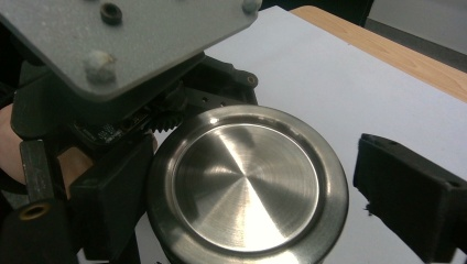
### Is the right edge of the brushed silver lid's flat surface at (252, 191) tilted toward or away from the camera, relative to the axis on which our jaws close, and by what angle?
2° away from the camera

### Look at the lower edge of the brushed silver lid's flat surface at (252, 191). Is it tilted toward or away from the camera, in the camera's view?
toward the camera

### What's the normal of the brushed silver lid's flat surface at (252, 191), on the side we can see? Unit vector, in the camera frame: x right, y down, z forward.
x=0.05, y=-0.51, z=-0.86

